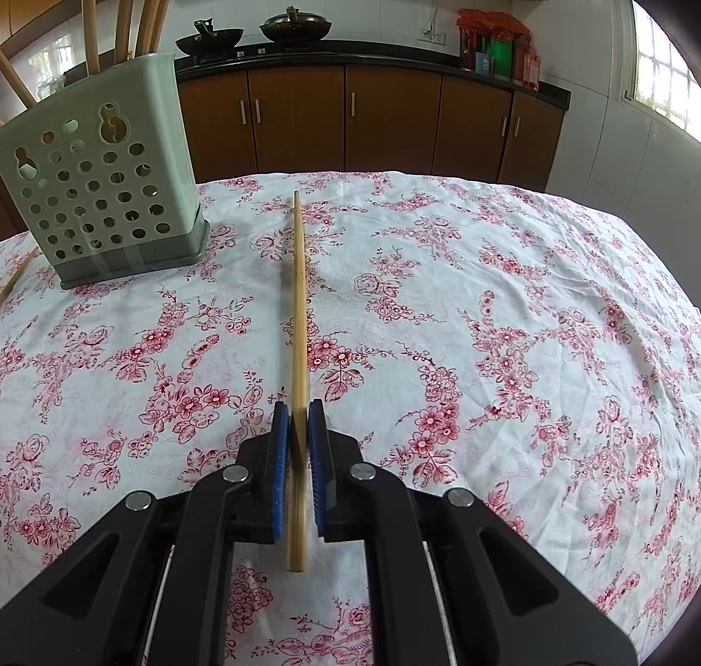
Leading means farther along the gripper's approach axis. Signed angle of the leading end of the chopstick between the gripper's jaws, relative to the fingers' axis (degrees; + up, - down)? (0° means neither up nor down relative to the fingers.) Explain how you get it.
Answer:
Ends: upper (x=299, y=191); lower (x=298, y=571)
Axis, lower to upper (right, down, forward): (-0.10, -0.78, 0.62)
Fingers: (-0.16, -0.26, 0.95)
Result: 36
